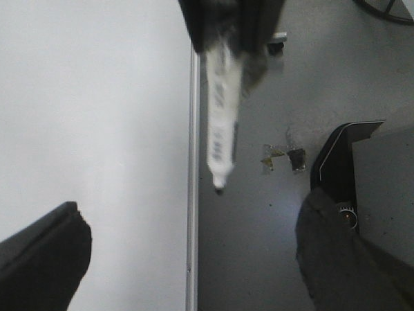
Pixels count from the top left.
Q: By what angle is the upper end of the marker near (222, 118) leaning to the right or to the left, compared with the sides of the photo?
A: 3 deg right
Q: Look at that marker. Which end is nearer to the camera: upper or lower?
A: Upper
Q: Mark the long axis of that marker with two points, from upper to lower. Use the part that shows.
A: (227, 41) and (218, 192)
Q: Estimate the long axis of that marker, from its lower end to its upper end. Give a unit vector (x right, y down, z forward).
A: x=0.02, y=-0.77, z=-0.63
